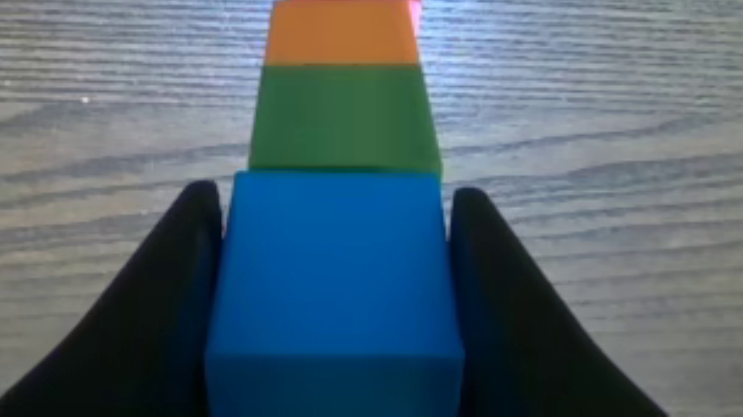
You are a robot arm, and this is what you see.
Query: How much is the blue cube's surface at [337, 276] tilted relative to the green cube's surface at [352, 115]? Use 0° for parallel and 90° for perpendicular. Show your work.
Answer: Normal (right, down, forward): [0.02, -0.65, -0.76]
Other normal: [0.04, -0.77, -0.64]
Result: 10°.
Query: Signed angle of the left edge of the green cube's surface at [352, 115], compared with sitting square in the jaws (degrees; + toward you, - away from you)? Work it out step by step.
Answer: Normal (right, down, forward): [0.04, -0.77, -0.64]
Line between the fingertips: [1.00, 0.02, 0.05]
Result: -1
